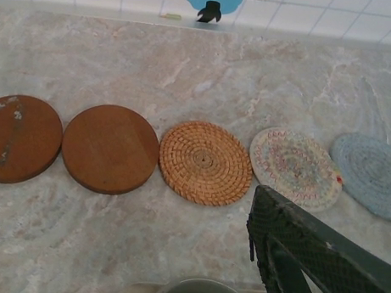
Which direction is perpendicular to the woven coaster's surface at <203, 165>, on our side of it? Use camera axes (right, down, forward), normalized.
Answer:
[0.27, -0.52, -0.81]
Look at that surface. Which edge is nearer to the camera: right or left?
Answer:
The left edge.
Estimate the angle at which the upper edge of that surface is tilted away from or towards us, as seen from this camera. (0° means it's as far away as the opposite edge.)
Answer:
Away from us by 30 degrees.
